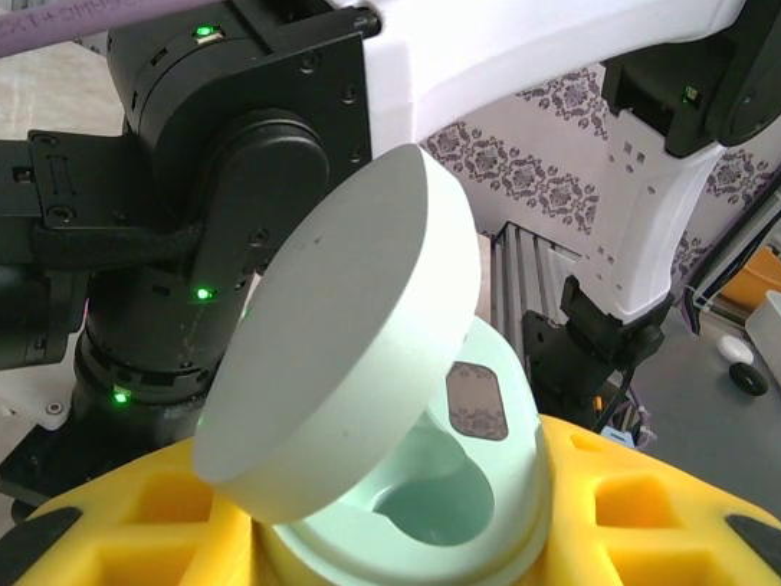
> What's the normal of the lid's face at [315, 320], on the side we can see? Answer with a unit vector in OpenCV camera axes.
(-0.70, -0.57, -0.43)
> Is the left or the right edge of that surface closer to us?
the right edge
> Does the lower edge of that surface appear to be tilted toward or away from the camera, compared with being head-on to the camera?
toward the camera
